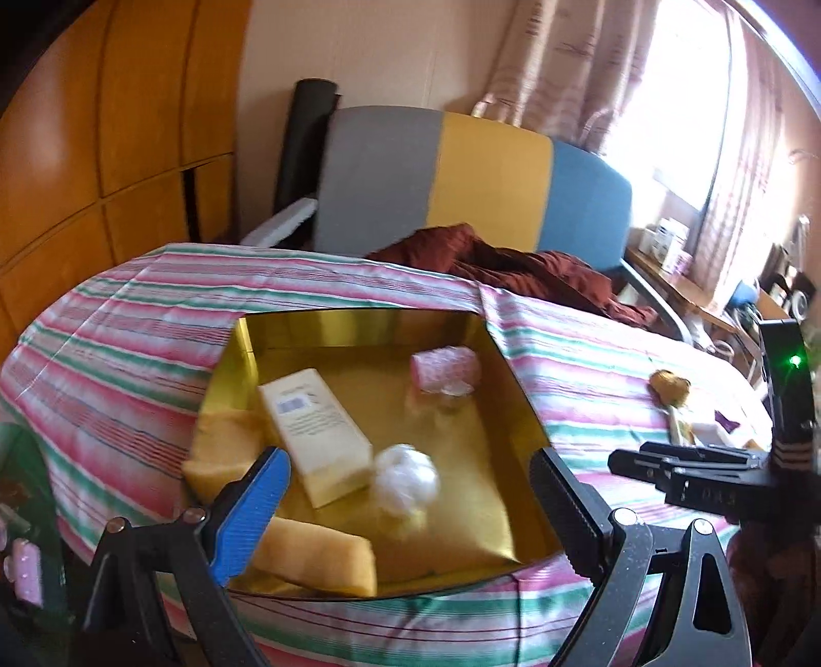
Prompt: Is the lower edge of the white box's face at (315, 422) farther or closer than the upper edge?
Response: closer

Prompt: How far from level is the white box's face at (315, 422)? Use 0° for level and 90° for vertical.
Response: 4°

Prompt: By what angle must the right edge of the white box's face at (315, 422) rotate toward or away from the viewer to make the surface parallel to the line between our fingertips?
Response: turn it 6° toward the viewer

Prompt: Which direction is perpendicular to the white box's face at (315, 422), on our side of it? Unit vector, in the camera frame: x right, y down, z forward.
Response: x=0.12, y=-0.83, z=-0.54

